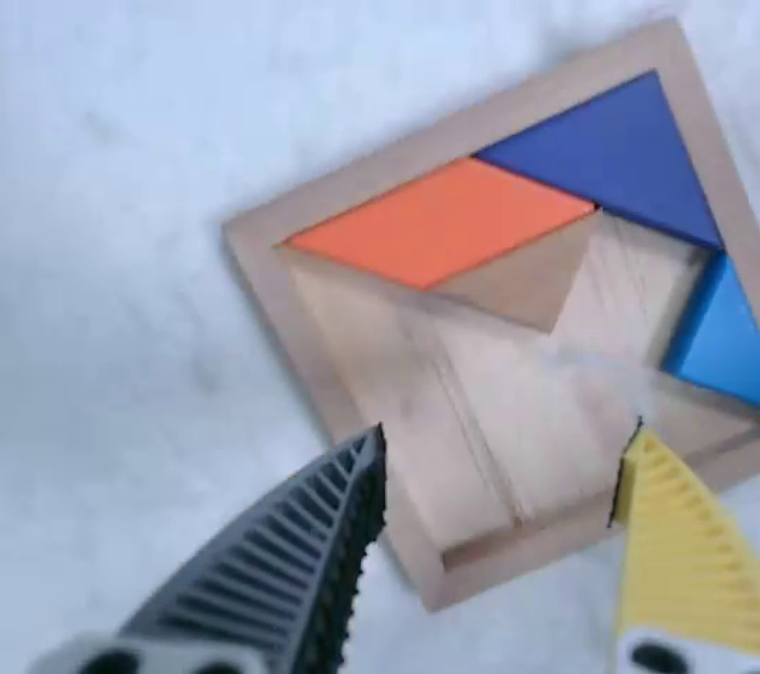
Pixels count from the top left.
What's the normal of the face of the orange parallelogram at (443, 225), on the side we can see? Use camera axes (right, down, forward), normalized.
x=-0.06, y=0.17, z=-0.98

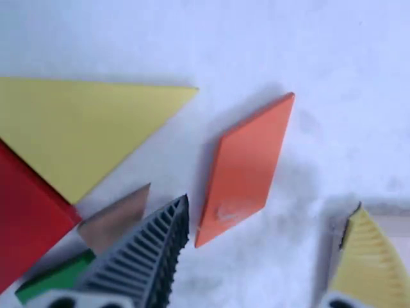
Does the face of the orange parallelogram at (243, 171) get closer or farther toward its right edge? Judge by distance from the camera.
farther

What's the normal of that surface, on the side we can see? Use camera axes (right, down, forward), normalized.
x=0.29, y=0.29, z=-0.91

